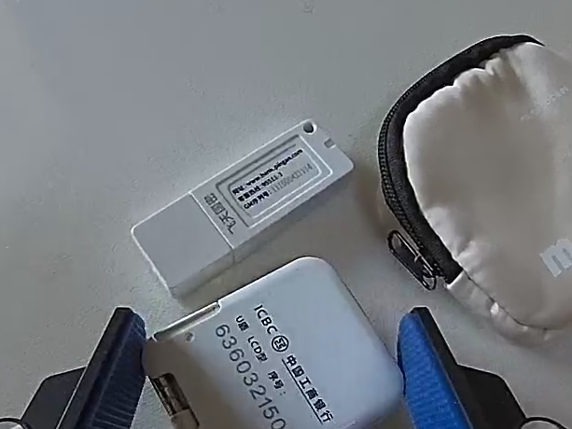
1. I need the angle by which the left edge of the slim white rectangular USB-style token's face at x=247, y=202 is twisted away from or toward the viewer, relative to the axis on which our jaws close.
Toward by 1°
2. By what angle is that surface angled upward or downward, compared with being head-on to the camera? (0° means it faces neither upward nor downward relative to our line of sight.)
Up by 26°
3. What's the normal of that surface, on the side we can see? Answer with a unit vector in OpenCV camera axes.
[0.04, -0.43, -0.90]
